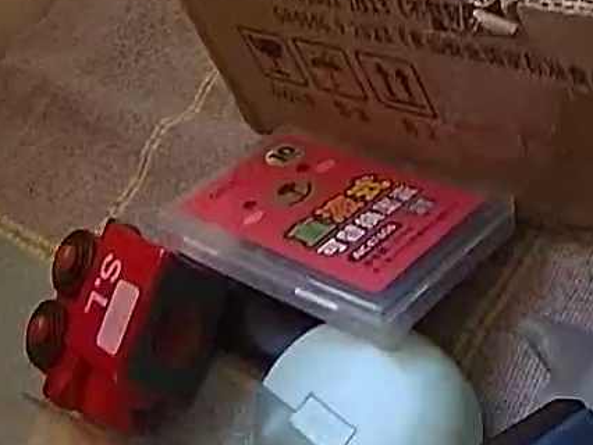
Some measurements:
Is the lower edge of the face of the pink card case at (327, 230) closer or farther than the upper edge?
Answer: closer
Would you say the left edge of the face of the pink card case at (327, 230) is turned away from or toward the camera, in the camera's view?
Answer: away from the camera
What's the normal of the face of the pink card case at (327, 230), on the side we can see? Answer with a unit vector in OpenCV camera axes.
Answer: (-0.21, -0.82, -0.53)
